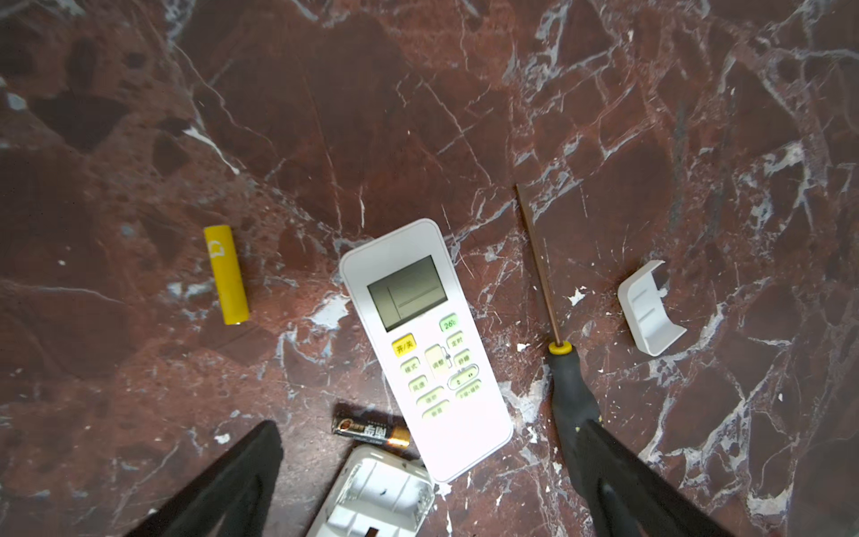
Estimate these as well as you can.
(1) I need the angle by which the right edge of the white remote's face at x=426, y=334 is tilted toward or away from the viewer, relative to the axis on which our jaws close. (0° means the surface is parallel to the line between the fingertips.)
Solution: 15° away from the viewer
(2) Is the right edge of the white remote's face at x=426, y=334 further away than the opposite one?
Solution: yes
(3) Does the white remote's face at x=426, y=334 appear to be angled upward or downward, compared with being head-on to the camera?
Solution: downward
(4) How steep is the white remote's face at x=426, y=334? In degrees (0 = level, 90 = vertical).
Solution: 0°
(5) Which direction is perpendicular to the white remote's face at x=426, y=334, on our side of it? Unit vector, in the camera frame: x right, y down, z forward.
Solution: x=0.27, y=0.07, z=-0.96
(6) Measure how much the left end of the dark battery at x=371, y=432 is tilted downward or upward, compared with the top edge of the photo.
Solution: 12° upward
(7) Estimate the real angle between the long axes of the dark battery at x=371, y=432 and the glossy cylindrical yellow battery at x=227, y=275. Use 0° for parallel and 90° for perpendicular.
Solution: 61°
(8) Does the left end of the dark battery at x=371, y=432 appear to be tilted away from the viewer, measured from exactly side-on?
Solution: no
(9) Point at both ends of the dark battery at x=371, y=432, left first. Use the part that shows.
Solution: x=332, y=423 and x=410, y=440
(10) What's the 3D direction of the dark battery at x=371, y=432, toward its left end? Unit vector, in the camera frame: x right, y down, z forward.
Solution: x=-0.91, y=-0.33, z=-0.27
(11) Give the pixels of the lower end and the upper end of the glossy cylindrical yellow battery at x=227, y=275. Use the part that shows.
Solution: x=237, y=324 and x=216, y=225
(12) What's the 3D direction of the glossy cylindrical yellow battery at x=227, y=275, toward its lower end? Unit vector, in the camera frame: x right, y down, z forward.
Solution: x=0.14, y=0.98, z=0.14
